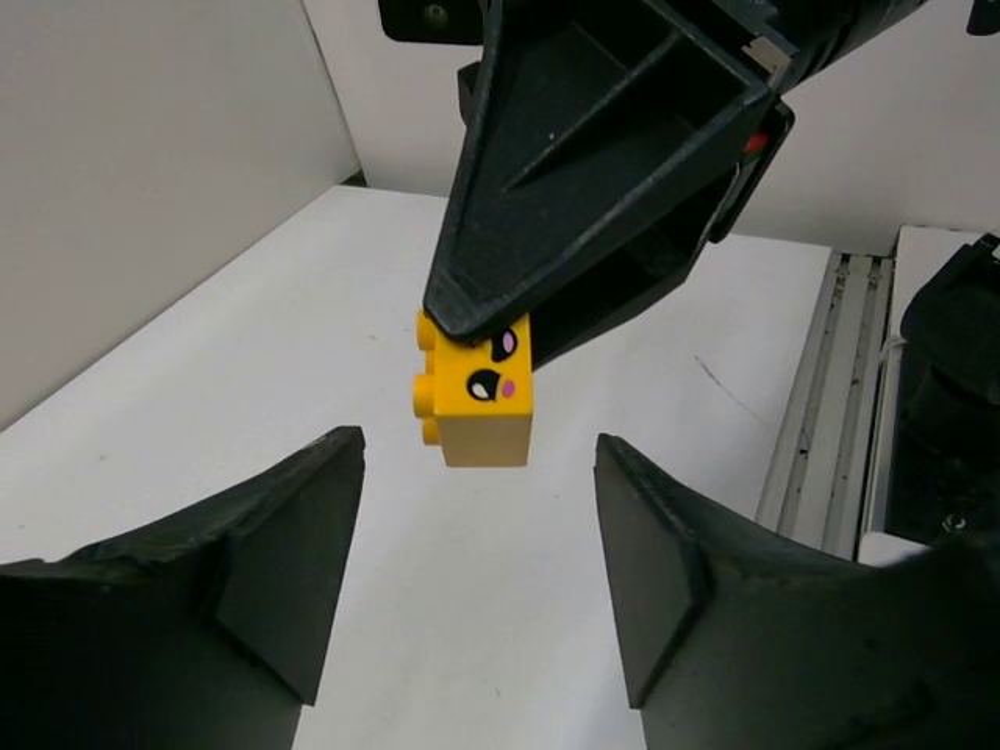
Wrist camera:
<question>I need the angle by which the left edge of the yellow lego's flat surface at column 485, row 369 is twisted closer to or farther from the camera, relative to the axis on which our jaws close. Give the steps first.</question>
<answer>Normal (right, down, forward): (-0.04, -0.36, -0.93)
Line between the fingertips: (1.00, 0.01, -0.01)
Result: 2° farther</answer>
